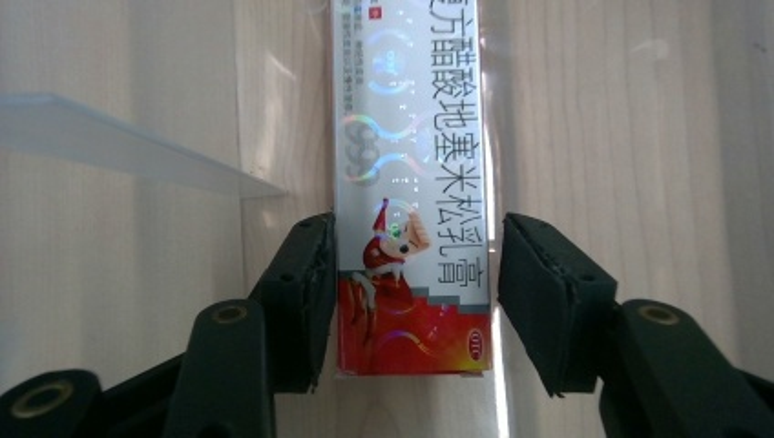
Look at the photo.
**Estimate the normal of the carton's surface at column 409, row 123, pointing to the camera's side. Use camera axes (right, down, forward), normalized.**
[-0.07, 0.11, -0.99]

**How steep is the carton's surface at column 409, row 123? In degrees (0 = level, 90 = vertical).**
9 deg

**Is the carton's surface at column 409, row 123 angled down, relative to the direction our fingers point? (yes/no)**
no

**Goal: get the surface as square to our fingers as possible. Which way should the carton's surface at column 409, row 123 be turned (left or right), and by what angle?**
turn it right by 5 deg

